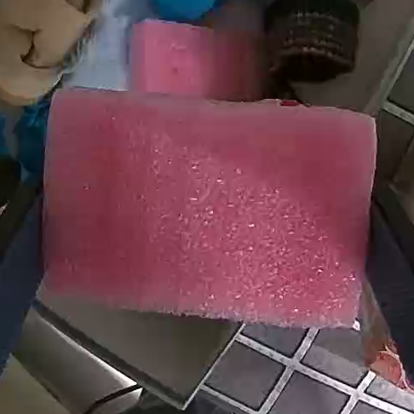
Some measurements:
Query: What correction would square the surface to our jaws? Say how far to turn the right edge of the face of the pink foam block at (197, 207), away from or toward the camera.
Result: Turn it 6 degrees away from the camera.
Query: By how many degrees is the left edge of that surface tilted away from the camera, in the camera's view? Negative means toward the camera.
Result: 6
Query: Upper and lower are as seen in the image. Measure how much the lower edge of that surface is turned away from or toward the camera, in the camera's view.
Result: 6 degrees away.
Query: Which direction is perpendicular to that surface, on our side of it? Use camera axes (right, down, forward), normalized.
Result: x=-0.09, y=0.11, z=-0.99
